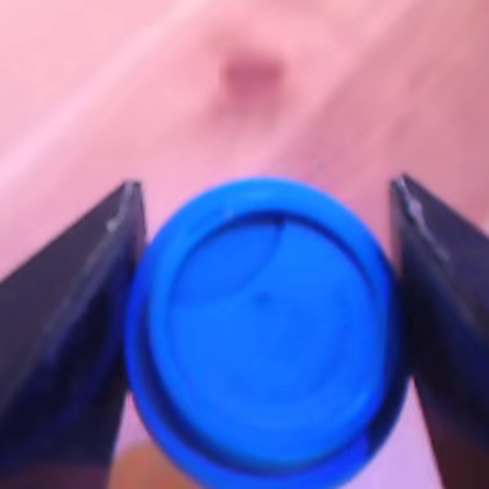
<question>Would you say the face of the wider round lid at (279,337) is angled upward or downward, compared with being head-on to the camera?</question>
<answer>up</answer>
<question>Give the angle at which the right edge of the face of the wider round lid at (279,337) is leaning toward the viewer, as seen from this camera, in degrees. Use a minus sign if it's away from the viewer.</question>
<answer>-7</answer>
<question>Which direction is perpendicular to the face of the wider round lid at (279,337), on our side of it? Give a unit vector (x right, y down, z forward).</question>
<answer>(0.08, -0.33, -0.94)</answer>
